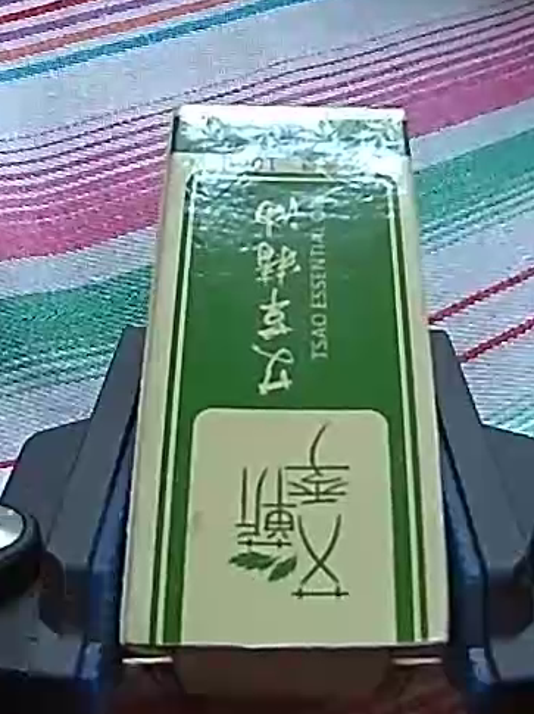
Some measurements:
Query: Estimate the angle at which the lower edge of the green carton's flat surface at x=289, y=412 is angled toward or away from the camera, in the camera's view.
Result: 25 deg toward.
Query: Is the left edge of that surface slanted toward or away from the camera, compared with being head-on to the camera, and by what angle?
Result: 0 deg.
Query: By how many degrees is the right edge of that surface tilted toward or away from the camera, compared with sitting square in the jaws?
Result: 1 deg toward.
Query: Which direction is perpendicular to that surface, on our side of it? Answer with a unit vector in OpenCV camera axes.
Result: [-0.02, -0.47, -0.88]
